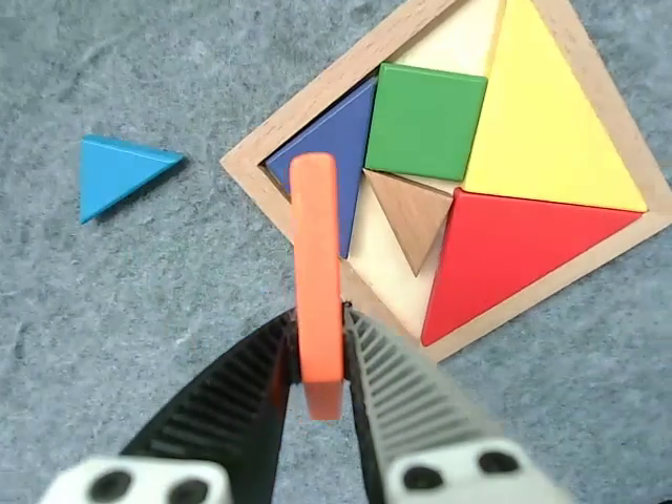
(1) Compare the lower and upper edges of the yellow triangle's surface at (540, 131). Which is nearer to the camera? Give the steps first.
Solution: Normal (right, down, forward): [0.01, 0.38, -0.93]
Result: upper
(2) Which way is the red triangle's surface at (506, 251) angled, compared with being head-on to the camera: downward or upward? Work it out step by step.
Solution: Normal (right, down, forward): [-0.01, 0.43, -0.90]
Result: down
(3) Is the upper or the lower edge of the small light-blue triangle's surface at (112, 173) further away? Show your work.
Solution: Normal (right, down, forward): [0.00, 0.40, -0.92]
Result: lower
